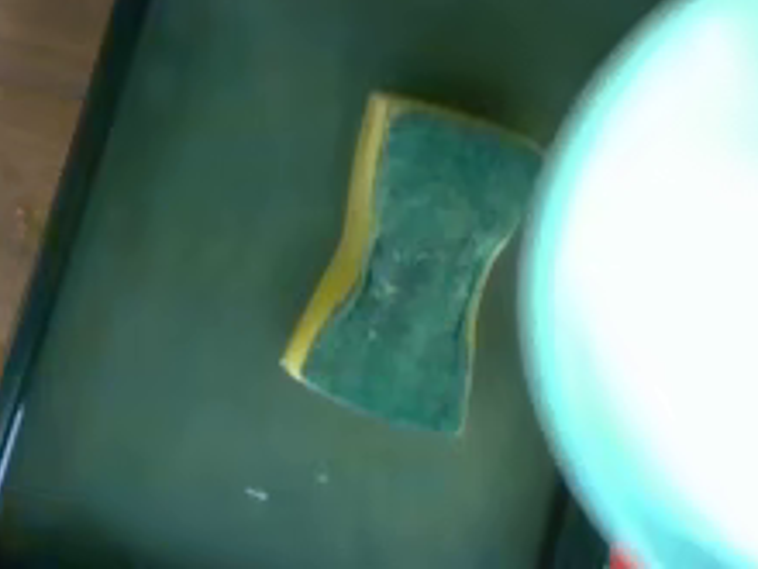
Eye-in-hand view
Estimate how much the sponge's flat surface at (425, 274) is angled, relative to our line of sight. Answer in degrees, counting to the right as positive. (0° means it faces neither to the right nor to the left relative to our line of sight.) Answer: 12
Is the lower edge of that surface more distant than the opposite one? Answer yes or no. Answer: yes
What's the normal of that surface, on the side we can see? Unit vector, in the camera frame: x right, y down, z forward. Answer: x=0.16, y=0.21, z=-0.96
